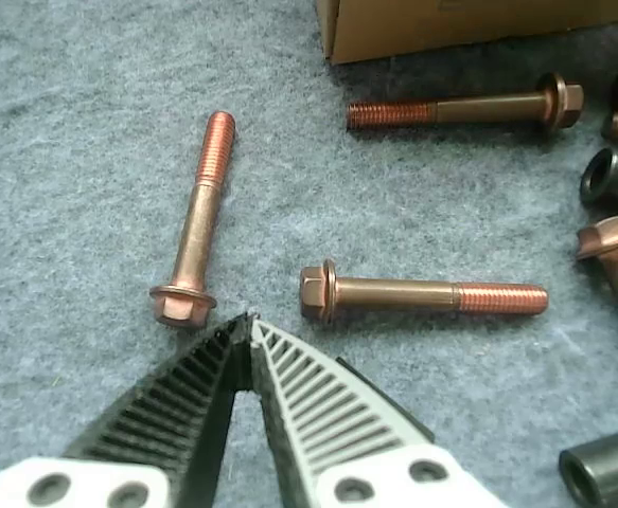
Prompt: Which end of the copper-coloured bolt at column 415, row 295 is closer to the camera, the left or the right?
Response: Left.

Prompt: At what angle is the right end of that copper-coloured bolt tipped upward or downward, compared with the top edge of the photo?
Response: Down by 3 degrees.

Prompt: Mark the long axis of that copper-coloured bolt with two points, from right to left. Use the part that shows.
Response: column 547, row 301 and column 300, row 290

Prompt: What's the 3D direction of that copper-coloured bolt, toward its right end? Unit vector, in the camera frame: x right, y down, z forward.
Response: (0.99, 0.05, 0.12)

